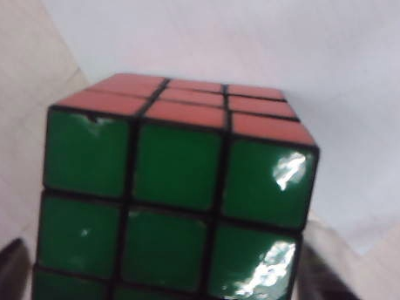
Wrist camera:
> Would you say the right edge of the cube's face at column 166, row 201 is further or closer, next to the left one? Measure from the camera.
Closer.
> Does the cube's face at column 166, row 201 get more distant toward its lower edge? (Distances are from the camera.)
Yes.
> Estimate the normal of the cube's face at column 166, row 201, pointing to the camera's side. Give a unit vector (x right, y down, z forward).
[-0.09, 0.29, -0.95]
